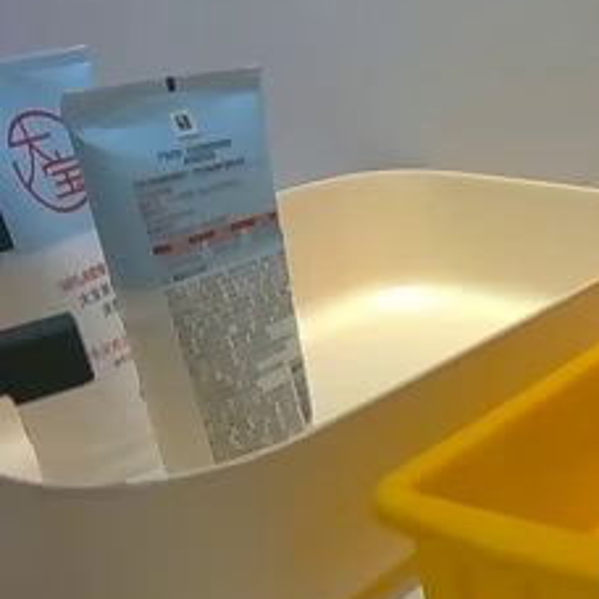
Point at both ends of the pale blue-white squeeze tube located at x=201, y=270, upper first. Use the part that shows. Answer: x=148, y=75 and x=251, y=454
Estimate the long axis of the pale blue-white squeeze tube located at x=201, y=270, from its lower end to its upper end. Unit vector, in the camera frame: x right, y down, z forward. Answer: [-0.18, -0.92, -0.36]
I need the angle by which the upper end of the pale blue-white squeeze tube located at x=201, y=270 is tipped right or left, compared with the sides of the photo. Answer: 15° left
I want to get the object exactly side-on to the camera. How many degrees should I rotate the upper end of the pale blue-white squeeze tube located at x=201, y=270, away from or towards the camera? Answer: turn it 19° away from the camera
